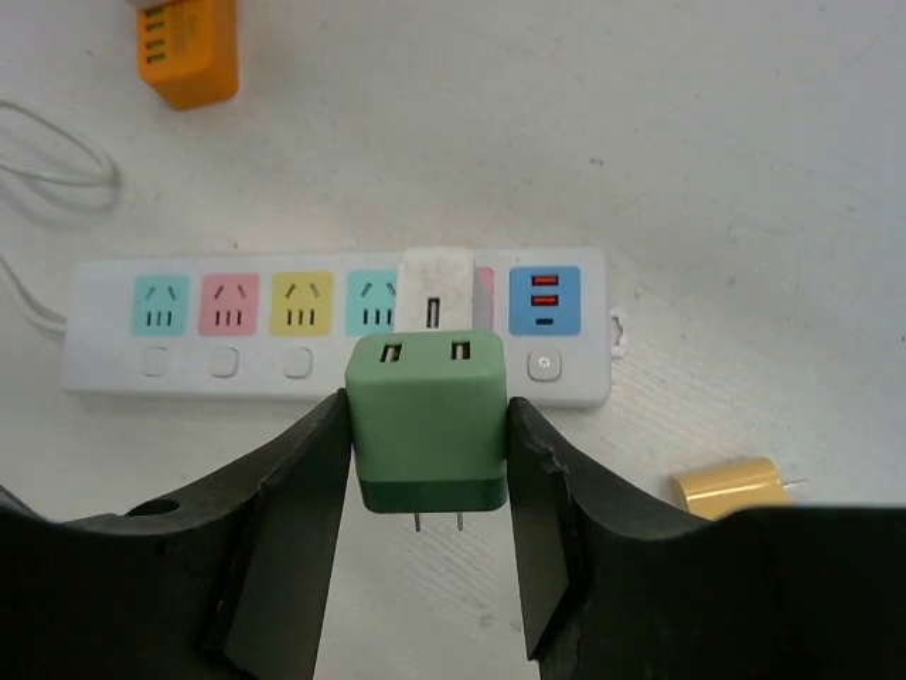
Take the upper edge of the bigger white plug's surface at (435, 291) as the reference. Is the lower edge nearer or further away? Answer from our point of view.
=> nearer
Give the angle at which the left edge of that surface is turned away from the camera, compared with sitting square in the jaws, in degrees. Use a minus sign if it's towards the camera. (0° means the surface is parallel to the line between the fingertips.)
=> 11
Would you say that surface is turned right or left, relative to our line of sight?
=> left
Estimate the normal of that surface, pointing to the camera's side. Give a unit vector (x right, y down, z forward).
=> [-0.18, -0.17, -0.97]
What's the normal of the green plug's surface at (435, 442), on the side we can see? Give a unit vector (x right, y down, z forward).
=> [-0.02, 0.41, -0.91]
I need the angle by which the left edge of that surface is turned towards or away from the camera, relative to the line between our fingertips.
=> away by 1°
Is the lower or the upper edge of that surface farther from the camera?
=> lower
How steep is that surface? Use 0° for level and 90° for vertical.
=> 35°
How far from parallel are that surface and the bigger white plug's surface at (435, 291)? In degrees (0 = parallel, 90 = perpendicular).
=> 36°
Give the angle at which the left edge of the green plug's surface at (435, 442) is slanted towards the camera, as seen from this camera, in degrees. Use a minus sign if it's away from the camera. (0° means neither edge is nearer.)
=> -3
